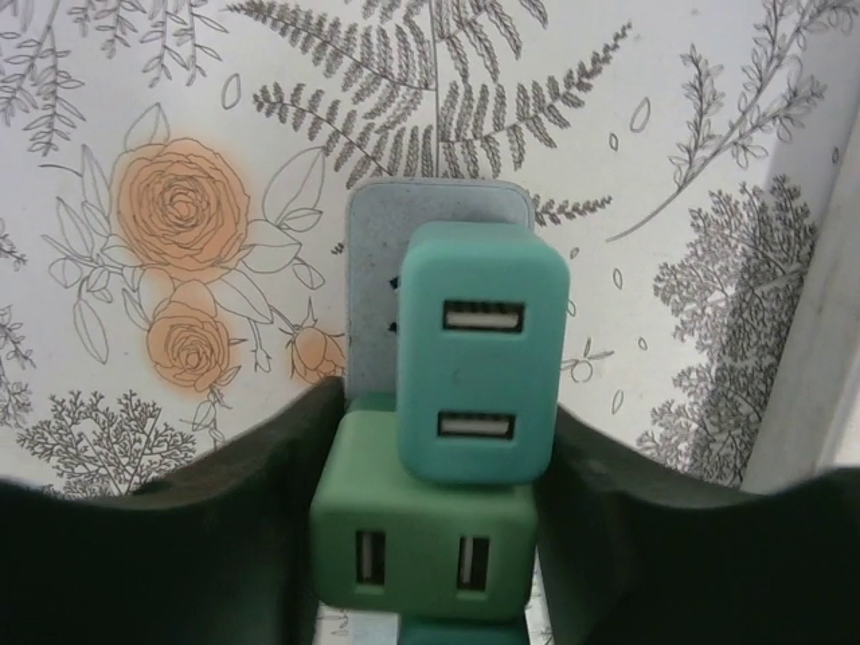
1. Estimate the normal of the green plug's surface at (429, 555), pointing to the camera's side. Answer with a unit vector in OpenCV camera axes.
[-0.03, 0.27, -0.96]
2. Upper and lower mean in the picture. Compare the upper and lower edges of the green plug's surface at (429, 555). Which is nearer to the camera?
the upper edge
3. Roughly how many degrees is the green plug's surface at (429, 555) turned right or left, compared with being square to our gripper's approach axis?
1 deg left
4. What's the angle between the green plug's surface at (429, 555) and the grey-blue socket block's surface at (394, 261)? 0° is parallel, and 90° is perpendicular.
1 deg
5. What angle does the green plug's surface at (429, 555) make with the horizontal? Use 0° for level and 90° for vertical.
0 deg
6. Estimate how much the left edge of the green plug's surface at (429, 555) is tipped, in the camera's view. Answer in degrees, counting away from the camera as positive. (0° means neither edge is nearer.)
2
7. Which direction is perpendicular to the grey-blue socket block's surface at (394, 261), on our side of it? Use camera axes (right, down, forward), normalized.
[-0.04, 0.25, -0.97]
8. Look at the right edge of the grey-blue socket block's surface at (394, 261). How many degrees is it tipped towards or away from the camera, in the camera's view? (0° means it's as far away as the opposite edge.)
6 deg towards the camera
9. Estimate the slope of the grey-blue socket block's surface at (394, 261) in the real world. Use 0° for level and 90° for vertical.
1 deg
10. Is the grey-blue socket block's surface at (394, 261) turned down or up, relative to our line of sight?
down
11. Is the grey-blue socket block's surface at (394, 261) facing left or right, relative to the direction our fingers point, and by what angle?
2 deg left
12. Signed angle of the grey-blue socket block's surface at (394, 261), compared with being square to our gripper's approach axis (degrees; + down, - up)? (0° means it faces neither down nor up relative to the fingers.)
-35
